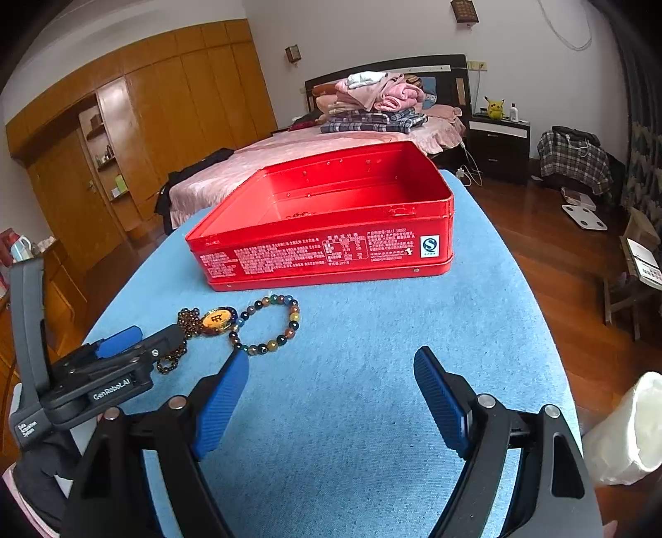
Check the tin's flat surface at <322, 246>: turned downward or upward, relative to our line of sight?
downward
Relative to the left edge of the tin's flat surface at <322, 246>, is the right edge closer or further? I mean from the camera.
closer
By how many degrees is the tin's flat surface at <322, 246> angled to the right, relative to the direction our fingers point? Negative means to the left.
-9
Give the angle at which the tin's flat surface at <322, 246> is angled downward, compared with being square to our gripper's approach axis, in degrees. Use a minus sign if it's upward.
27
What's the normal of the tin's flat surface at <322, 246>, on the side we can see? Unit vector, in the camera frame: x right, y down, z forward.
(-0.14, 0.62, -0.77)
